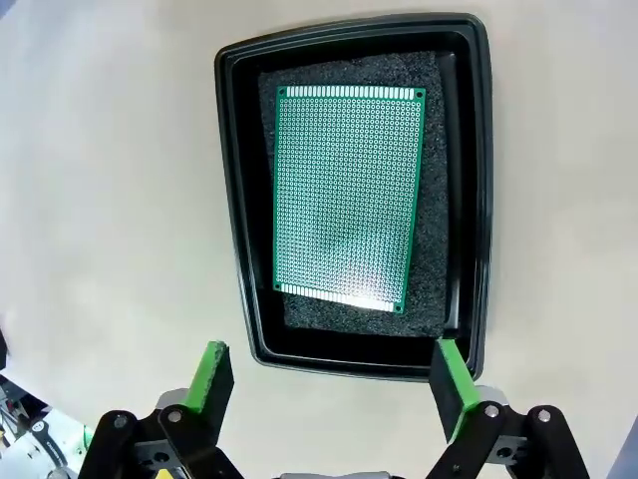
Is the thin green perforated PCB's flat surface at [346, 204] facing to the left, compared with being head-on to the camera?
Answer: yep
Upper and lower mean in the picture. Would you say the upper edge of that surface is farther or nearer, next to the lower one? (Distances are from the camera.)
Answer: nearer
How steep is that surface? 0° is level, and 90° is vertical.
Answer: 1°
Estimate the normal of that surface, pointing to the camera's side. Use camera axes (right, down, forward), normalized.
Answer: [-0.29, 0.25, -0.92]
